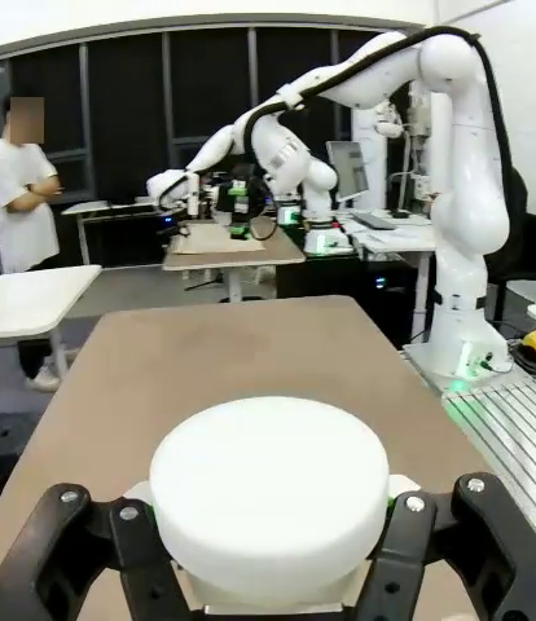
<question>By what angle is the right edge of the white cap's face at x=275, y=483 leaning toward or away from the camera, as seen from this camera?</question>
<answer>3° toward</answer>
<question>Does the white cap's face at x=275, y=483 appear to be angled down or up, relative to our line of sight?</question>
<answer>up</answer>
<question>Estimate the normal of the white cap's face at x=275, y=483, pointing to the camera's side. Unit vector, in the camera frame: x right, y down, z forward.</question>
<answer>(-0.05, -0.89, -0.44)</answer>
